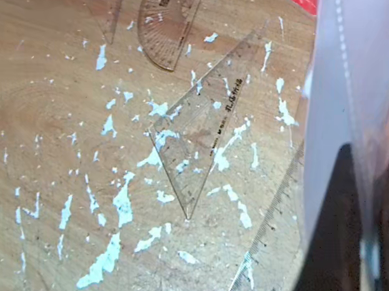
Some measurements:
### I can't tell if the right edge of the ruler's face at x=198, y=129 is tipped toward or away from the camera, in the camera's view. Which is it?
Toward

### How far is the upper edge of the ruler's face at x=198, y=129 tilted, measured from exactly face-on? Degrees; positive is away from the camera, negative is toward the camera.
4

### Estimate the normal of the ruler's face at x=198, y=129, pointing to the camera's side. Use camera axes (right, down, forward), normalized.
(-0.54, -0.03, -0.84)

